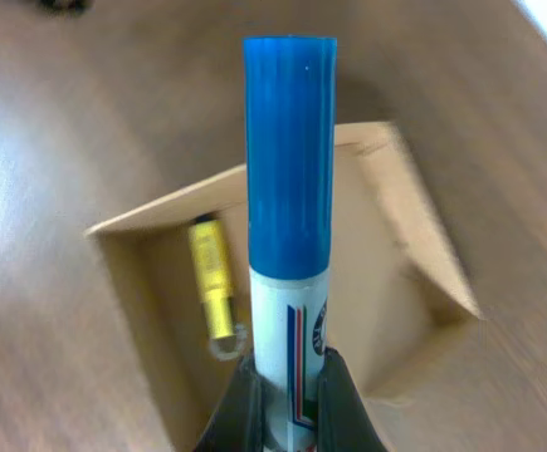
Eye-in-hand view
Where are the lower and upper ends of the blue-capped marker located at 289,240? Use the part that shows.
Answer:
292,450 and 287,37
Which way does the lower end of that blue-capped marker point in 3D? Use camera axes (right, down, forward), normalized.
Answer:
(0.02, 0.95, 0.30)
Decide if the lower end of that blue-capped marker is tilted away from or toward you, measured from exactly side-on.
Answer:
away from me
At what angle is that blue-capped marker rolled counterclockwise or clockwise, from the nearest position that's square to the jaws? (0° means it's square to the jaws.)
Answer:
1 degree counterclockwise
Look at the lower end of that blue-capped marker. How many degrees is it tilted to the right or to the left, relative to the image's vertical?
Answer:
1 degree to the right
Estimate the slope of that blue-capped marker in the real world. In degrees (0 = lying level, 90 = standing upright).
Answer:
24 degrees
